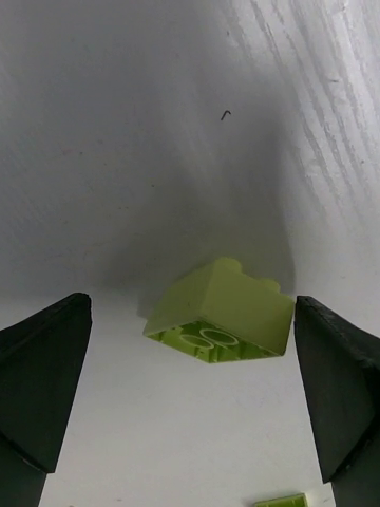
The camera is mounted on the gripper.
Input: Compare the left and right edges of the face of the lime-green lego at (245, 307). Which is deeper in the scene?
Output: The right edge
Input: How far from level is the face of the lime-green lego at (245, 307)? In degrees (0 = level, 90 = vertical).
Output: 52°
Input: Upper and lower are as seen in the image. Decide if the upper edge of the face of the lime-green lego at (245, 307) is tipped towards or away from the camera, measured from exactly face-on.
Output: Away from the camera
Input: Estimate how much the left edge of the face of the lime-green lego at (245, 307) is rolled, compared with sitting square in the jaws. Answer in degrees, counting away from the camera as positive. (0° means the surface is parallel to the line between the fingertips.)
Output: -24
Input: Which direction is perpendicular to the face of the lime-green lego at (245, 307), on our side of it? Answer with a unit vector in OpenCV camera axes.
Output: x=0.37, y=-0.25, z=-0.90
